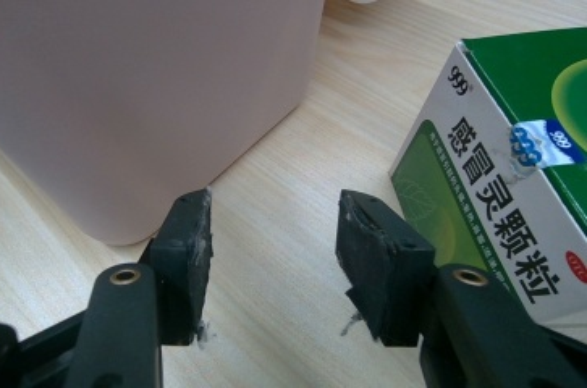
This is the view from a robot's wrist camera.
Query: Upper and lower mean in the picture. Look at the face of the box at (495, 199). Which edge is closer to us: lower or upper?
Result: upper
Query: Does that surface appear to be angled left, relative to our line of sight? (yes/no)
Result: yes
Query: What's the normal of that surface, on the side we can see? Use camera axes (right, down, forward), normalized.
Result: [-0.98, 0.11, -0.16]
